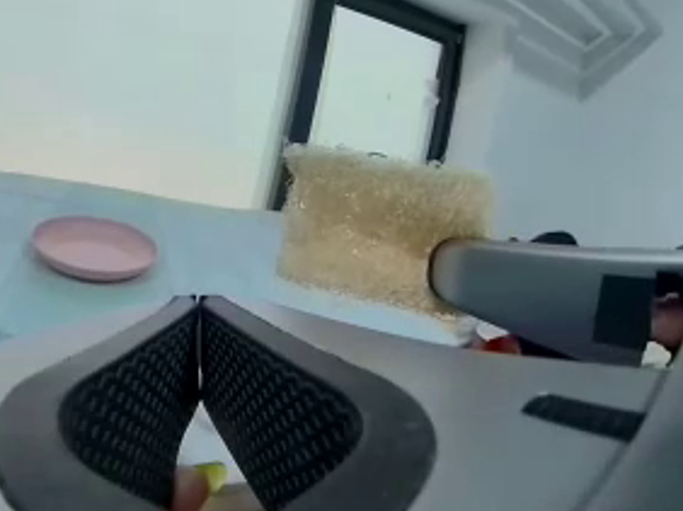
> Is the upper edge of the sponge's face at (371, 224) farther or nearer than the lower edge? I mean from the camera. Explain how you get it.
Normal (right, down, forward): x=-0.12, y=0.35, z=-0.93
Result: Nearer
